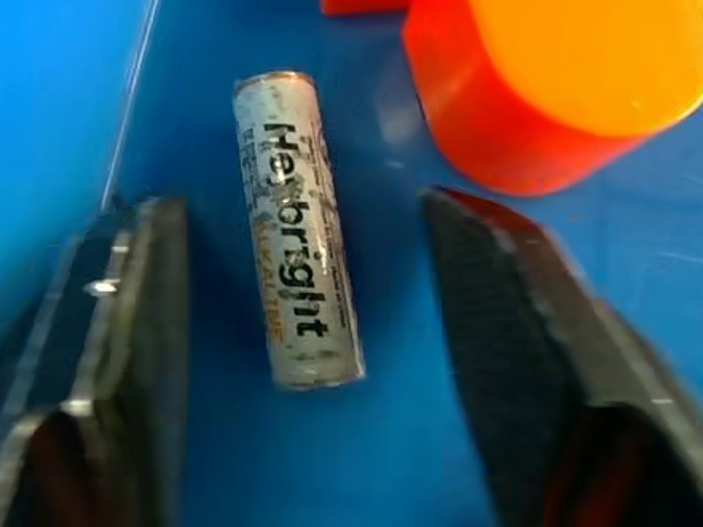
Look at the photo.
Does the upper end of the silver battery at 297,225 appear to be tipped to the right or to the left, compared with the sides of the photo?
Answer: left
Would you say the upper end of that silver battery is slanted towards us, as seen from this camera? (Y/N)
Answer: N
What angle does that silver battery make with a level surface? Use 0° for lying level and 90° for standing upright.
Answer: 0 degrees
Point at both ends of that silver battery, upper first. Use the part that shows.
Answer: 273,72 and 323,388
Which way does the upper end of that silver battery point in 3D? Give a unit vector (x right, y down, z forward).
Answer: (-0.16, -0.98, 0.08)
